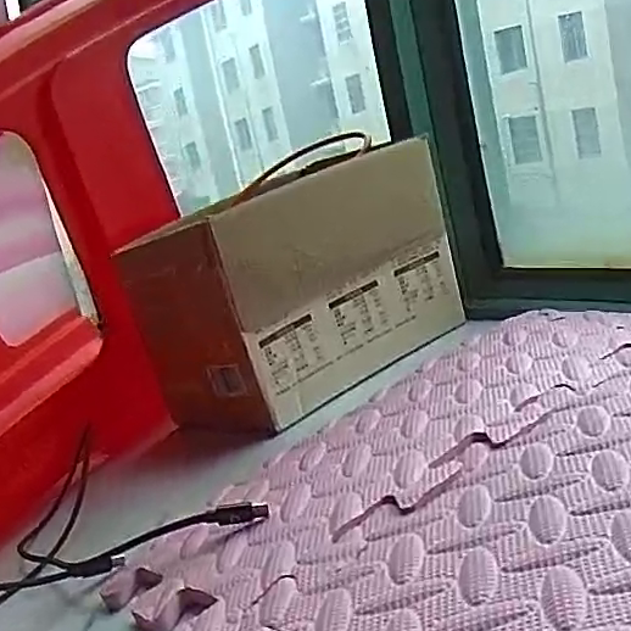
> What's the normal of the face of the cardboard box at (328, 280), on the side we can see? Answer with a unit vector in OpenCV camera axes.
(0.56, -0.02, -0.83)
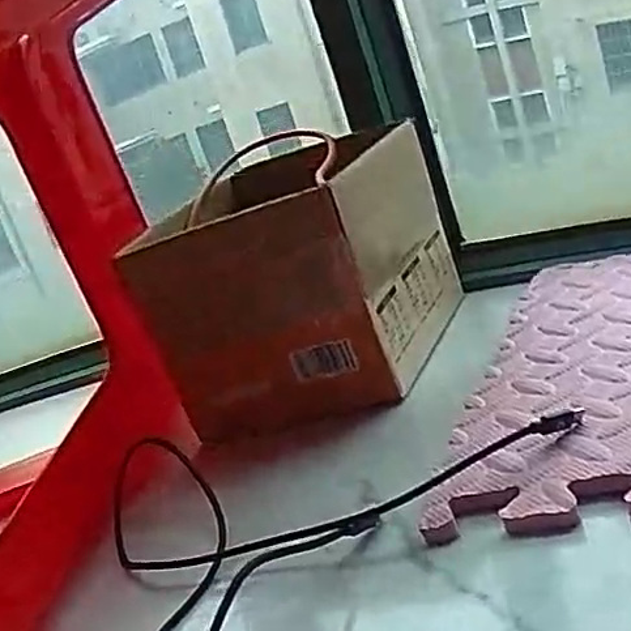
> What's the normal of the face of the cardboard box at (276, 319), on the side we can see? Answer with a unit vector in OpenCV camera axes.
(-0.32, 0.39, -0.86)
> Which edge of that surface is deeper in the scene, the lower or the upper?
lower
